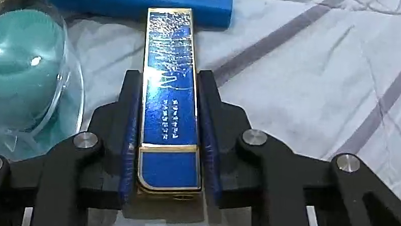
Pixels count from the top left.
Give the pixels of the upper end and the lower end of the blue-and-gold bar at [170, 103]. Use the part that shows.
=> [171, 8] and [168, 196]
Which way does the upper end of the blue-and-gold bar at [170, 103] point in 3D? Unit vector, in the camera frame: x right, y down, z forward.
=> (-0.05, -0.85, 0.53)
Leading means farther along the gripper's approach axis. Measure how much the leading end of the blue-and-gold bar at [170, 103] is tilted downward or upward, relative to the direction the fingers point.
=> 23° up
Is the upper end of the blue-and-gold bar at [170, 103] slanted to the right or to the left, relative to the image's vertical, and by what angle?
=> 1° right
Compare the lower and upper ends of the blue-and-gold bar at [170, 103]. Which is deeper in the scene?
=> upper
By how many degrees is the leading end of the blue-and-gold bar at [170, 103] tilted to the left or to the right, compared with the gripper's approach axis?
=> 1° right
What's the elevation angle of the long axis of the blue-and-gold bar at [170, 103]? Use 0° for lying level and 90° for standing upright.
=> 6°
